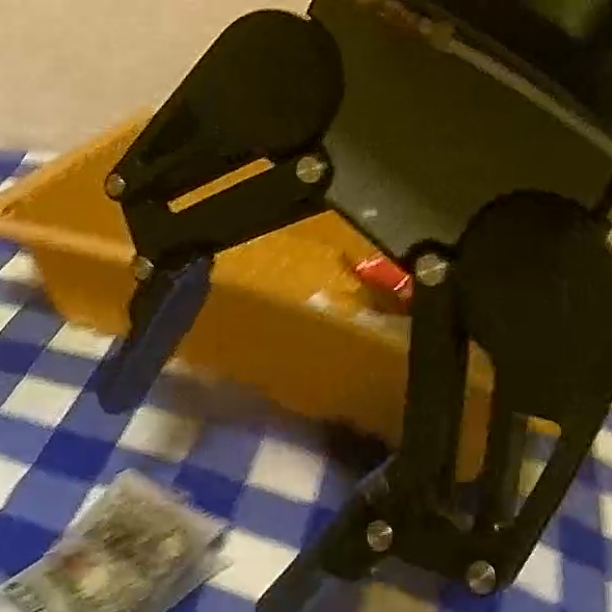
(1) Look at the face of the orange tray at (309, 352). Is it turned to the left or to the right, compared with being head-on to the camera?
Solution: to the left
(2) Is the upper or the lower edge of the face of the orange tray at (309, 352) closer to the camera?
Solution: the upper edge
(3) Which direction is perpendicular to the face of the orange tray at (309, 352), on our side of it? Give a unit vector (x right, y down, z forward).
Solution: x=-0.33, y=0.71, z=-0.62
